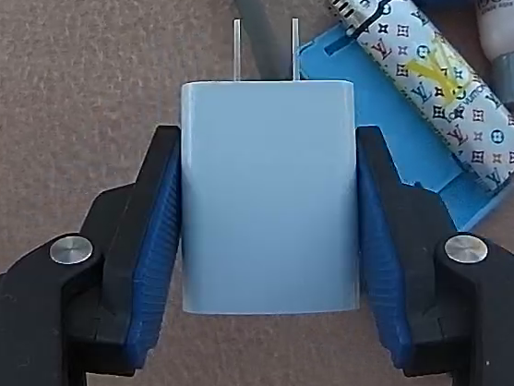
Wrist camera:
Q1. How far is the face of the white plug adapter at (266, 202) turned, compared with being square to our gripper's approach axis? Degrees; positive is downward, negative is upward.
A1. -32

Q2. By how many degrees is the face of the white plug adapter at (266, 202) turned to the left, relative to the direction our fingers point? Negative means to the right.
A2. 0

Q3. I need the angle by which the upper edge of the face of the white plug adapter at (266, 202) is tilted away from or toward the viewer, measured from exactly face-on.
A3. 4° toward the viewer

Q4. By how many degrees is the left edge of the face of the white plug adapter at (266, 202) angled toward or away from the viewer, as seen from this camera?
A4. 0°

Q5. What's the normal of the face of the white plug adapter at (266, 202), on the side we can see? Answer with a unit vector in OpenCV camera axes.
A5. [-0.01, 0.06, -1.00]

